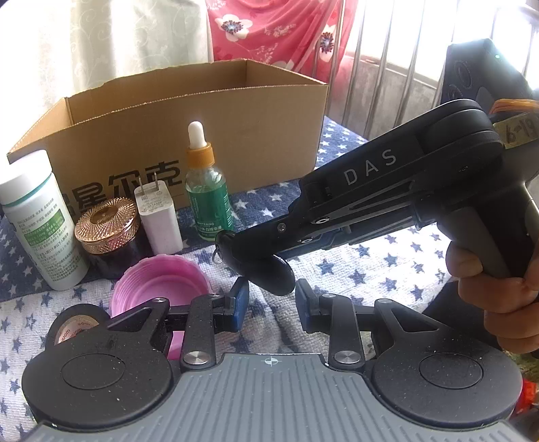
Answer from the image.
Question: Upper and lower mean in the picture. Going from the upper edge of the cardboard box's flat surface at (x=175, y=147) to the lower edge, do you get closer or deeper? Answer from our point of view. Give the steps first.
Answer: Normal (right, down, forward): x=0.44, y=0.64, z=-0.63
Result: Deeper.

